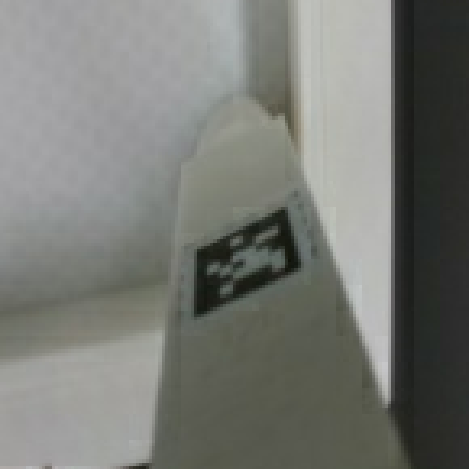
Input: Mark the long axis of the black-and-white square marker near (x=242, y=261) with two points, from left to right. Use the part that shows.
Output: (x=191, y=286) and (x=294, y=237)
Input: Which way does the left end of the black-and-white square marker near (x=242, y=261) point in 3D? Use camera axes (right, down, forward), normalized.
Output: [-0.97, 0.26, -0.05]
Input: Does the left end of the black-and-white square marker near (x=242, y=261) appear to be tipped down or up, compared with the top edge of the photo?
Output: down
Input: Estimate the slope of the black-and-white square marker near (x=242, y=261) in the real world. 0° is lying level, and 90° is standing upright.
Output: 4°
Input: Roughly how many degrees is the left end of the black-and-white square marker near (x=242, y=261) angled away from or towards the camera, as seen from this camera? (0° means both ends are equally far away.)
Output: towards by 3°
